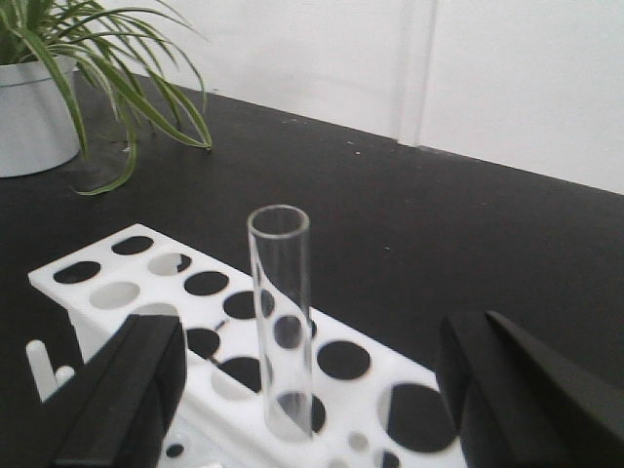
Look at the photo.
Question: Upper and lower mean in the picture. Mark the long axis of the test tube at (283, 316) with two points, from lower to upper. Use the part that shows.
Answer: (288, 441) and (277, 205)

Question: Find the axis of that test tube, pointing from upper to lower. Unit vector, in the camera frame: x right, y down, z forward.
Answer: [0.01, 0.86, 0.52]

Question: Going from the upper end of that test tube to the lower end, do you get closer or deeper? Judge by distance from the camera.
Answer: deeper

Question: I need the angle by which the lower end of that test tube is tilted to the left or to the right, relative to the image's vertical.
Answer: 3 degrees right

